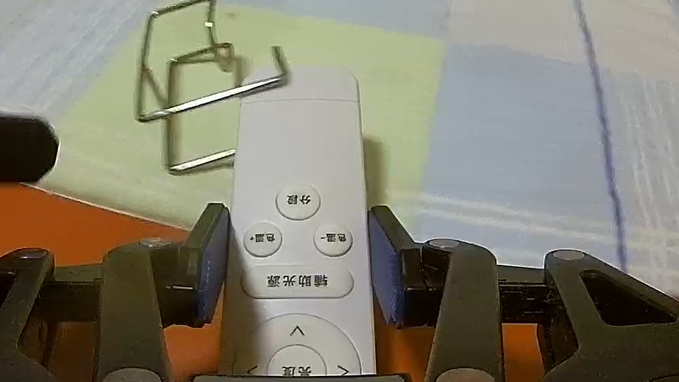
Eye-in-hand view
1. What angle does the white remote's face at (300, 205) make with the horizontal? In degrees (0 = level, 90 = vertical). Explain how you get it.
Normal (right, down, forward): x=0.04, y=-0.54, z=-0.84
Up: x=0.04, y=-0.61, z=-0.79
Result: 5 deg
